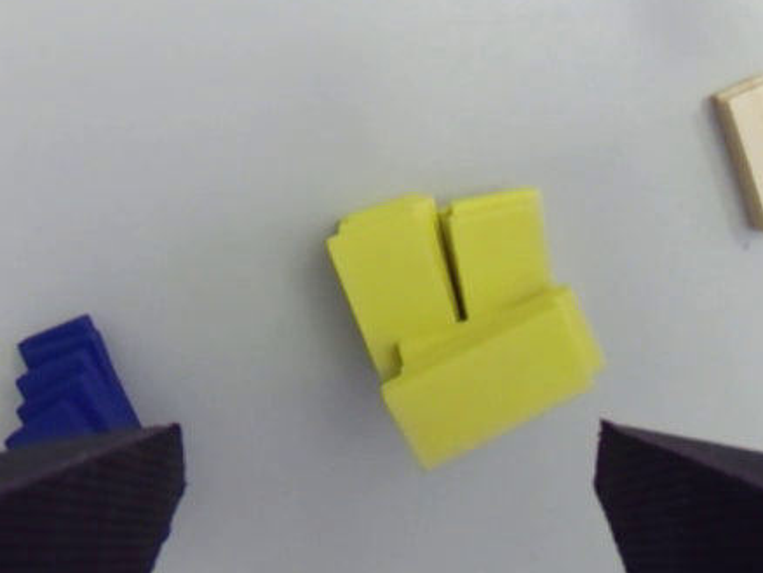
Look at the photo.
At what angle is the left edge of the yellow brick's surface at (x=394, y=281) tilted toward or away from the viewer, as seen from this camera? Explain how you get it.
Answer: Normal (right, down, forward): x=0.05, y=0.19, z=-0.98
Result: toward the viewer by 4°
